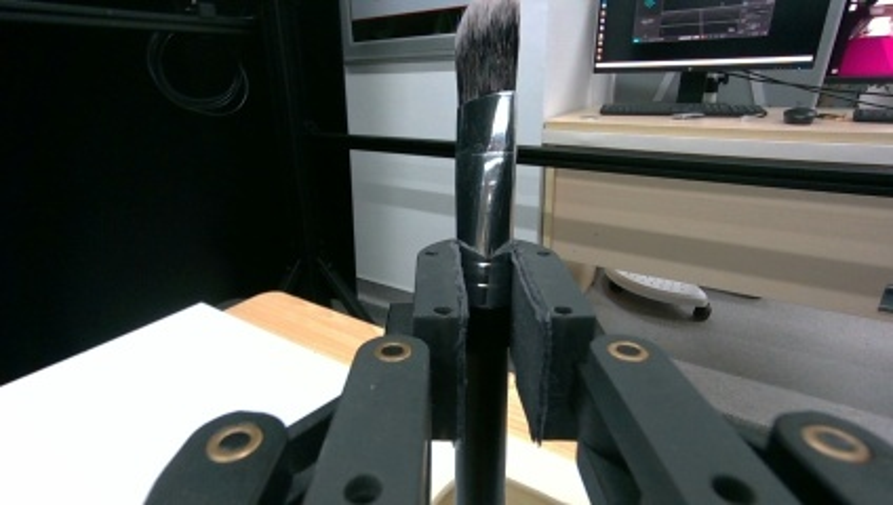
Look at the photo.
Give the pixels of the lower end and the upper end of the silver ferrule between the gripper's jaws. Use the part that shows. (483, 306) and (488, 93)
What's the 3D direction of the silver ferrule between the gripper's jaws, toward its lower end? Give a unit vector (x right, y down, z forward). x=-0.01, y=0.98, z=0.17
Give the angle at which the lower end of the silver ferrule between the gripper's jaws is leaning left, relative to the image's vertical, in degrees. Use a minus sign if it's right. 1
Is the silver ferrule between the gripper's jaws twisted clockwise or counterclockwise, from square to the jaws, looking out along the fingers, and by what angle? 0 degrees
